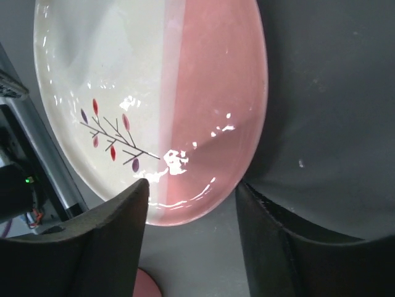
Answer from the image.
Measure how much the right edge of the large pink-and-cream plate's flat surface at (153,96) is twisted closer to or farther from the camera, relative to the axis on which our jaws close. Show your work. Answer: Normal (right, down, forward): [-0.50, 0.28, -0.82]
Line between the fingertips: [1.00, 0.01, 0.01]
Result: closer by 31 deg
